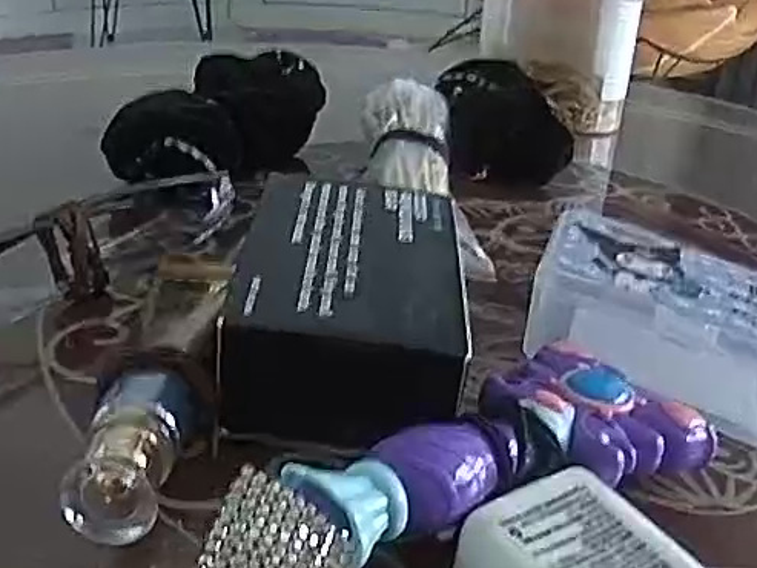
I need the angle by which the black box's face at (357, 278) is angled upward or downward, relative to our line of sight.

Upward by 63°

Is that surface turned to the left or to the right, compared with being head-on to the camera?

To the right

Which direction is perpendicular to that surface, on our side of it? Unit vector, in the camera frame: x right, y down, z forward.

[0.12, -0.88, -0.46]

